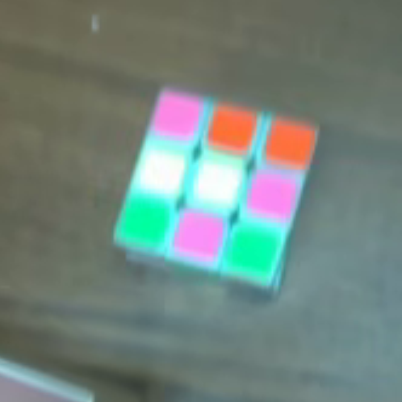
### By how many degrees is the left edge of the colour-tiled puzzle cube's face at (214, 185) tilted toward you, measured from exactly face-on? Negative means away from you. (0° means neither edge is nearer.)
-4

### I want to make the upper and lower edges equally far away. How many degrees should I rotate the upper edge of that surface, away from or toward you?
turn it toward me by 15 degrees

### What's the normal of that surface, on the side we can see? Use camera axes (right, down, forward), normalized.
x=-0.09, y=-0.24, z=-0.97

